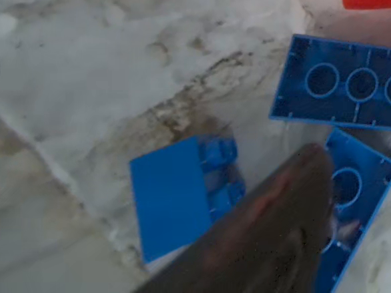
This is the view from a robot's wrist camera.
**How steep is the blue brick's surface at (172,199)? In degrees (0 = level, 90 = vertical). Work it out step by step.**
Normal (right, down, forward): (-0.29, -0.02, -0.96)
Up: (-0.28, -0.02, -0.96)
Result: 1°.

